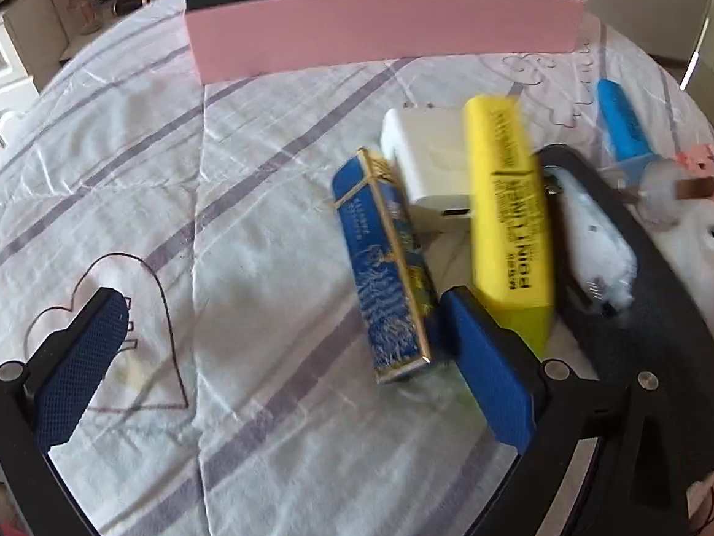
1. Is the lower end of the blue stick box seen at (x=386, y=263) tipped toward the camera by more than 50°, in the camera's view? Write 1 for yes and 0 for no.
0
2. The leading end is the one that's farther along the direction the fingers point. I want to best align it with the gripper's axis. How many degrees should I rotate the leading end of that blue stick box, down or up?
turn it 35° down
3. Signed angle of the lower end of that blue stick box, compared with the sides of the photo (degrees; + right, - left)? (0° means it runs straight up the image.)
14
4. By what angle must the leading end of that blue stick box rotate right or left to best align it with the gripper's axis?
turn it 5° right
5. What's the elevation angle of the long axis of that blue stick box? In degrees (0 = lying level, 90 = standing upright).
3°
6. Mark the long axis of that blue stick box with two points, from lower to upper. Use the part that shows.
(x=410, y=376) and (x=356, y=150)
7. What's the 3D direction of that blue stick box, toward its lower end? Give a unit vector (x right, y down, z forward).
x=0.19, y=0.89, z=-0.42
